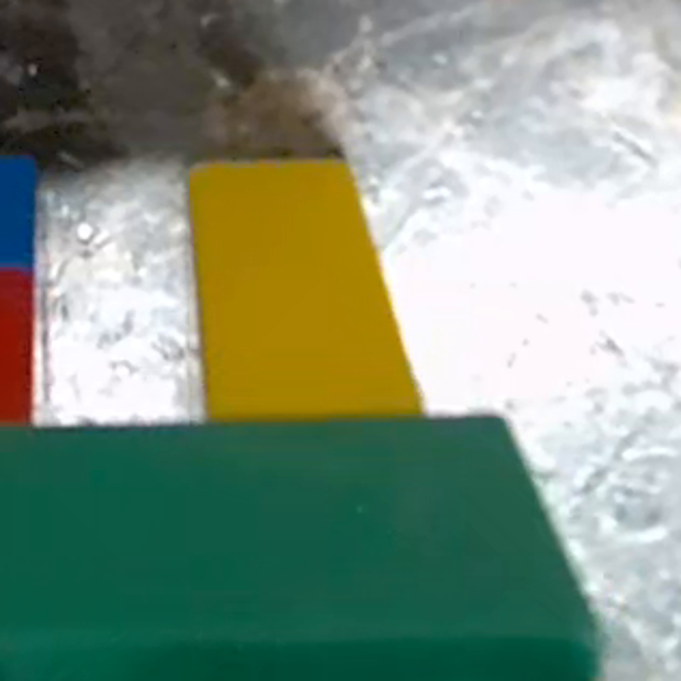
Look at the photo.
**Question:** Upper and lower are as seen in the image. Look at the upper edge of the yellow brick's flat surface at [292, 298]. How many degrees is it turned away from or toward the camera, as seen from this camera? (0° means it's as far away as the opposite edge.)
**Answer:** away from the camera by 53°

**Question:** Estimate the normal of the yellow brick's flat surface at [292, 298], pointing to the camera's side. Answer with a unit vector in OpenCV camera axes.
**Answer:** [-0.01, -0.78, -0.62]

